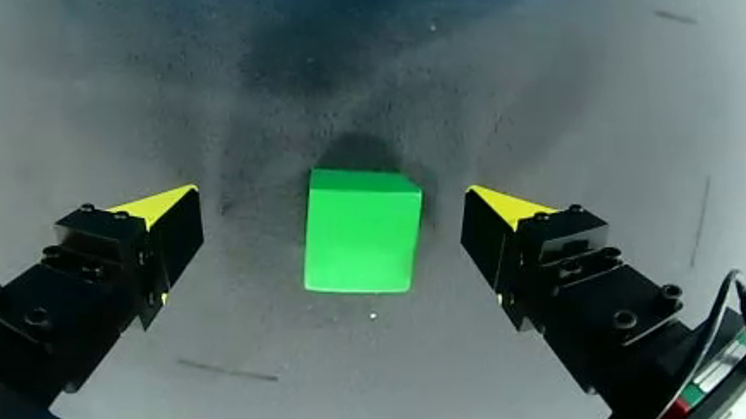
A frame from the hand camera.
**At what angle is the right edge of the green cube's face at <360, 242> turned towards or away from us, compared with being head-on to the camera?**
Away from us by 7 degrees

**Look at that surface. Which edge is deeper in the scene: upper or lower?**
The lower edge

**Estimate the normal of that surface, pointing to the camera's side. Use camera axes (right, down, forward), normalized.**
[0.16, 0.25, -0.96]

